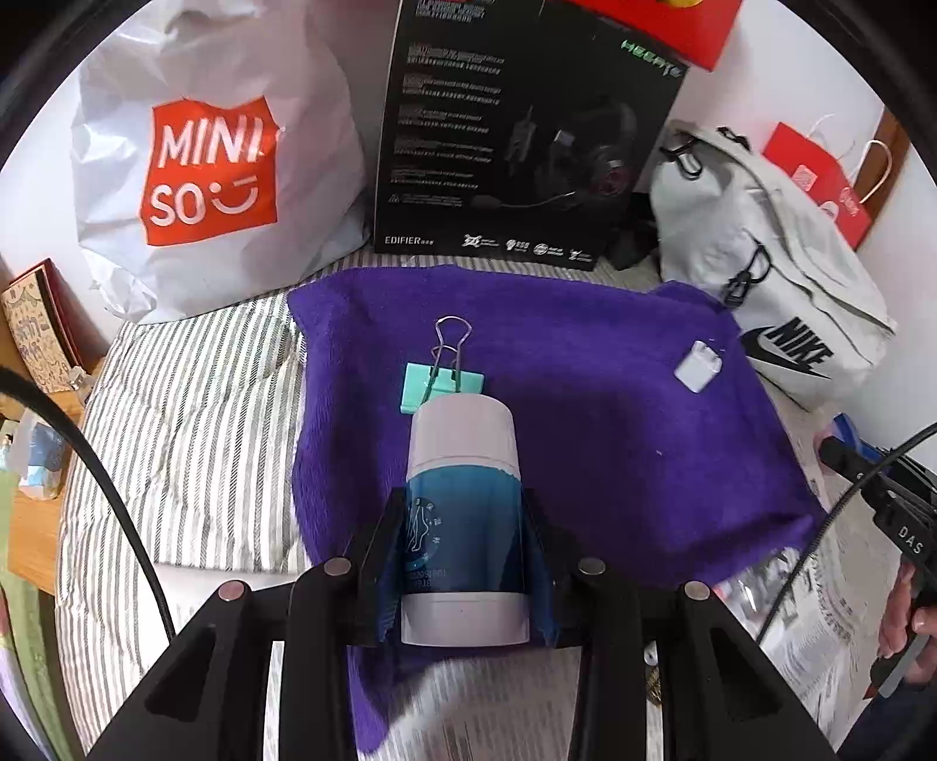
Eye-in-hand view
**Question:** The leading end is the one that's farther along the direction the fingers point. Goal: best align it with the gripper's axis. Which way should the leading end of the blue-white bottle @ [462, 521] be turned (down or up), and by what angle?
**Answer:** turn it down by 45 deg

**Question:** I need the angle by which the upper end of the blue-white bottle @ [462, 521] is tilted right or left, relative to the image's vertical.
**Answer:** left by 3 deg

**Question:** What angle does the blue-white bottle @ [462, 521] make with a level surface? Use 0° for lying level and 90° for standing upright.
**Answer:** 2 deg

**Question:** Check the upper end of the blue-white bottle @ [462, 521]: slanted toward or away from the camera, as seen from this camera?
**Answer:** away

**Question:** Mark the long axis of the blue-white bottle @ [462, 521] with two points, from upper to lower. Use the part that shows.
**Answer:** [455, 393] and [470, 647]

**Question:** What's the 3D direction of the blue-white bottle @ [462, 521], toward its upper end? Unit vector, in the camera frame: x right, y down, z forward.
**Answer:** [-0.06, -0.83, 0.55]

